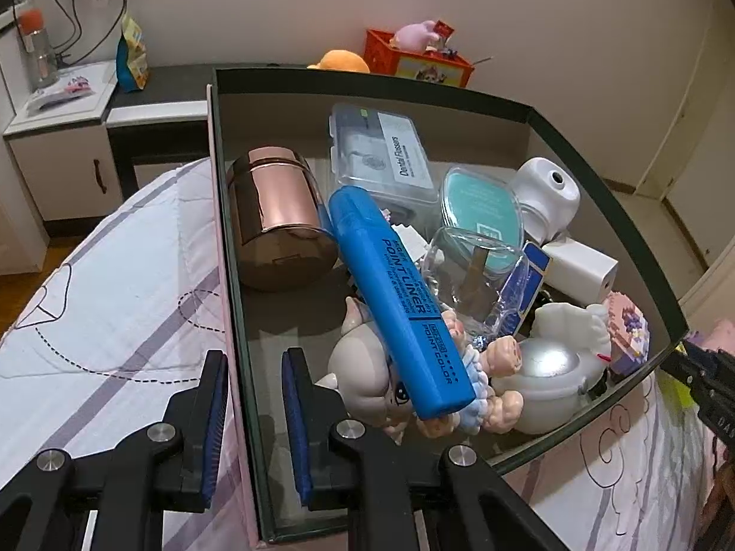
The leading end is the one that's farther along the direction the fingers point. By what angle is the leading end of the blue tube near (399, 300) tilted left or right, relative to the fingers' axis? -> left by 10 deg
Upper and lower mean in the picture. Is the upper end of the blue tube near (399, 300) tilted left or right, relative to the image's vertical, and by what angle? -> left by 26 deg
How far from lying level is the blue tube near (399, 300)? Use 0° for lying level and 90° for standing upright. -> 6 deg
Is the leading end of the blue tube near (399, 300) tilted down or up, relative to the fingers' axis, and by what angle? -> up by 31 deg
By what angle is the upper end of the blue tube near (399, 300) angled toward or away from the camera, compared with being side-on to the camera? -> away by 34 deg
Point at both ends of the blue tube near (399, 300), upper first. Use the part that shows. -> (340, 188) and (448, 415)
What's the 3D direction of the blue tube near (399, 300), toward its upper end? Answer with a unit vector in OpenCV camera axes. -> x=-0.35, y=-0.74, z=0.58
